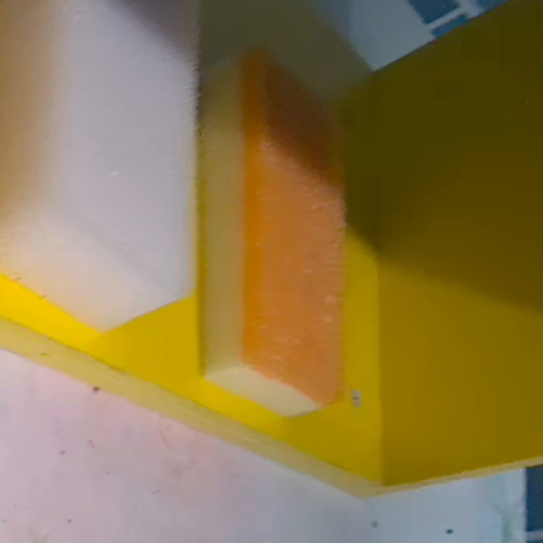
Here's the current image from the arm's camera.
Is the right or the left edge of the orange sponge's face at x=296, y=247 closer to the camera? The left edge.
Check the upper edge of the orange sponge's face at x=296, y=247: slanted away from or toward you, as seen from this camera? Away from me.
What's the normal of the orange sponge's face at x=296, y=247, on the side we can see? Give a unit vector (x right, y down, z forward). (0.87, -0.27, -0.41)
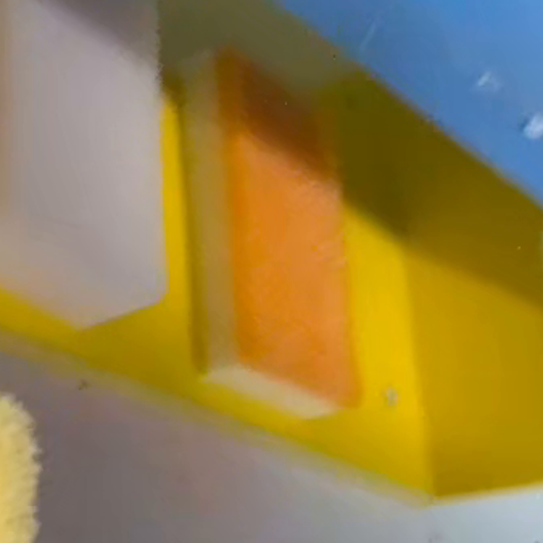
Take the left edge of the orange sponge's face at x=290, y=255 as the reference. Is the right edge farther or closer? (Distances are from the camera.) Farther.
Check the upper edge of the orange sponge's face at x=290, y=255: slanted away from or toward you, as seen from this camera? Away from me.
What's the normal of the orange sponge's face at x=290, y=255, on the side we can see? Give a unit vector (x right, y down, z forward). (0.84, -0.25, -0.48)
